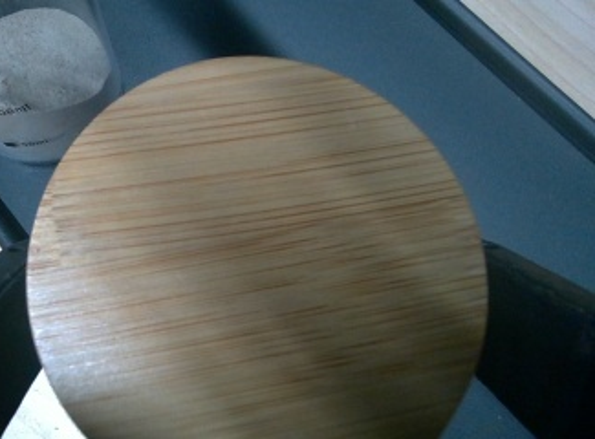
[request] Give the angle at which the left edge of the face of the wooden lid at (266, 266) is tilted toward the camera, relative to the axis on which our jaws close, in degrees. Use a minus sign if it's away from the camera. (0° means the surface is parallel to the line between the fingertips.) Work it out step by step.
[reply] Normal (right, down, forward): x=0.25, y=-0.19, z=-0.95
Line between the fingertips: x=0.97, y=0.01, z=0.23
Result: 1
